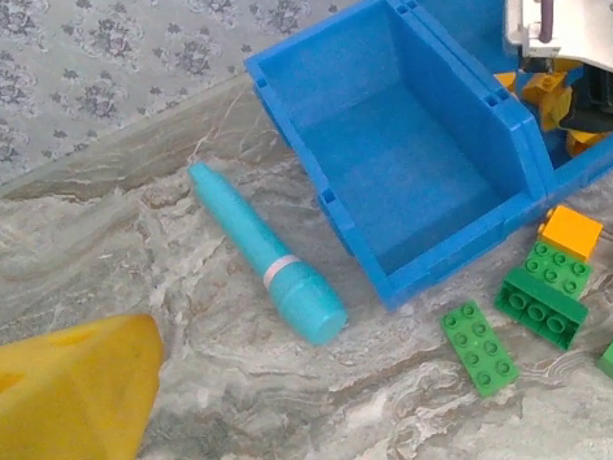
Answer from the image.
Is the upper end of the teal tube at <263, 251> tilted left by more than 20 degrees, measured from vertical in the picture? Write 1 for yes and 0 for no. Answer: 1
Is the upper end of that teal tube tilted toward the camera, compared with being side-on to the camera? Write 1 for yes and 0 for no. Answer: 0
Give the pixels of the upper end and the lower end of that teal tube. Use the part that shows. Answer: <194, 163> and <333, 338>
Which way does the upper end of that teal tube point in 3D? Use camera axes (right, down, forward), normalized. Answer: [-0.54, -0.59, 0.60]
